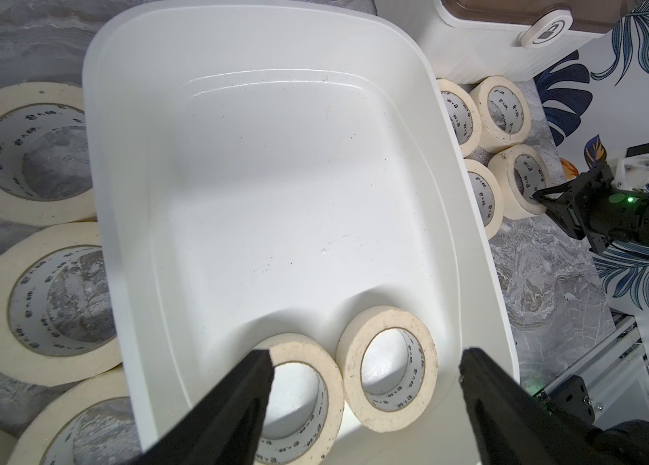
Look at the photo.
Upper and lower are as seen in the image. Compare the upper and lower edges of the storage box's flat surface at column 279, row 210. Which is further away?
upper
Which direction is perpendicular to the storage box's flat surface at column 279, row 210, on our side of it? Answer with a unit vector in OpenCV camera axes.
x=0.21, y=-0.12, z=-0.97
